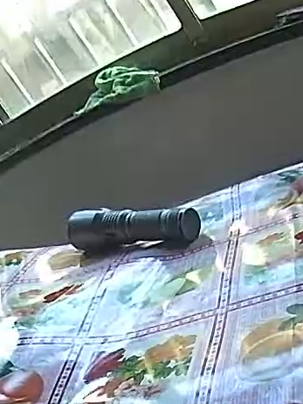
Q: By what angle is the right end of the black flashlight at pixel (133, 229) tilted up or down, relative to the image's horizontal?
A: up by 3°
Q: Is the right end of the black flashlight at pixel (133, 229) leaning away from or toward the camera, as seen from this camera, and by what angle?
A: toward by 36°
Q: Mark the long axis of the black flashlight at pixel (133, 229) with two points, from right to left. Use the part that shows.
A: (201, 226) and (66, 234)
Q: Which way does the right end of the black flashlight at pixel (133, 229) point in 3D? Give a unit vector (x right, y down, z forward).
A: x=0.83, y=-0.08, z=-0.56
